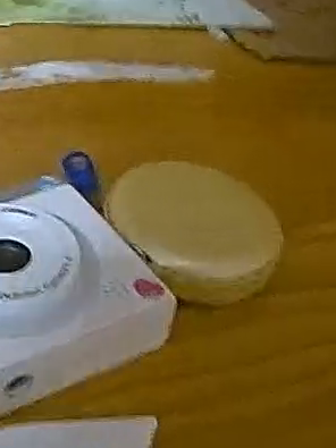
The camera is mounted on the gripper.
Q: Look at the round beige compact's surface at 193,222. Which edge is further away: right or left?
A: the right edge
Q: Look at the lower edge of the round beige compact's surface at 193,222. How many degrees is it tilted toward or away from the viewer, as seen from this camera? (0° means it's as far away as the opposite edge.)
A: 48° toward the viewer
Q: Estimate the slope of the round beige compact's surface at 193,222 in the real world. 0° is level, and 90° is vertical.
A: 2°
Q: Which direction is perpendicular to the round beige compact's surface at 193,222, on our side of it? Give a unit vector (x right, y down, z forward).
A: (0.18, -0.73, -0.66)
